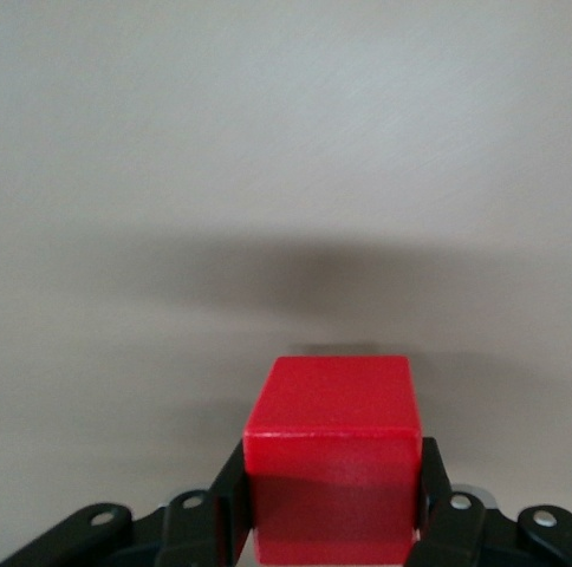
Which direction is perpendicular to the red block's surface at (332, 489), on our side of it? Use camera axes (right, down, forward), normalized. (-0.15, 0.24, -0.96)
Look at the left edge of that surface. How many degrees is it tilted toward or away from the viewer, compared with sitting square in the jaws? 1 degree toward the viewer
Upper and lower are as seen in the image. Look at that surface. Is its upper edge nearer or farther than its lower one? nearer
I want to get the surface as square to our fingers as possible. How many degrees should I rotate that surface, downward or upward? turn it 10 degrees upward
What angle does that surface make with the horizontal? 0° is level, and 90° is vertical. 2 degrees
